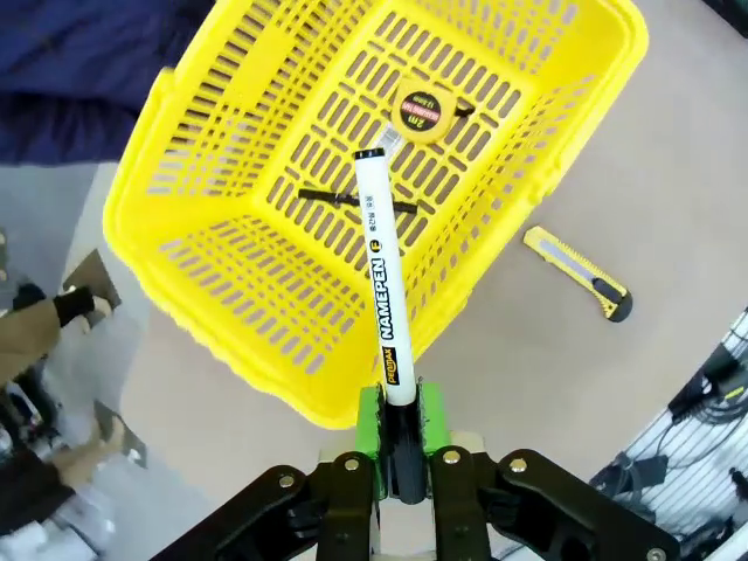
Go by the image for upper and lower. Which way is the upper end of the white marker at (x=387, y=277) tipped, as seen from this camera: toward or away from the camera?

Toward the camera.

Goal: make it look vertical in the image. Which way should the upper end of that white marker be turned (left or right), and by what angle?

Turn it right by 8 deg.

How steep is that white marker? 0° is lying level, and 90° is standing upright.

3 deg.

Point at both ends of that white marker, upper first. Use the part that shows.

(x=370, y=149) and (x=404, y=405)

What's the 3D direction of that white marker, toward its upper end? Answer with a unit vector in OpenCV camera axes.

x=-0.14, y=-0.96, z=-0.26

